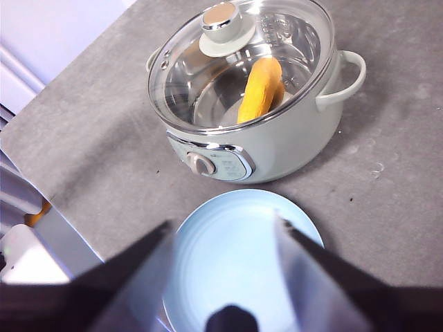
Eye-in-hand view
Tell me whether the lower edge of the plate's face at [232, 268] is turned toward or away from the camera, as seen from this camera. Toward.
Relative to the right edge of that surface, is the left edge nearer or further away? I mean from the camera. Further away.
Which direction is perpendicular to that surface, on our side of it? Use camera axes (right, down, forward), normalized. (-0.34, -0.50, -0.80)
